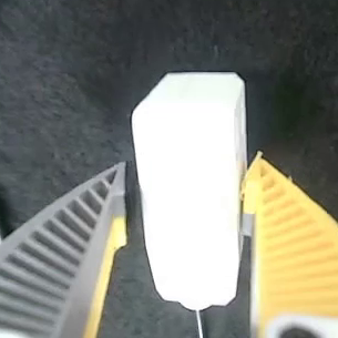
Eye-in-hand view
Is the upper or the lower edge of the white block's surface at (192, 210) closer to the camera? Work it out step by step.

Normal (right, down, forward): (-0.12, 0.55, -0.83)
Result: Upper

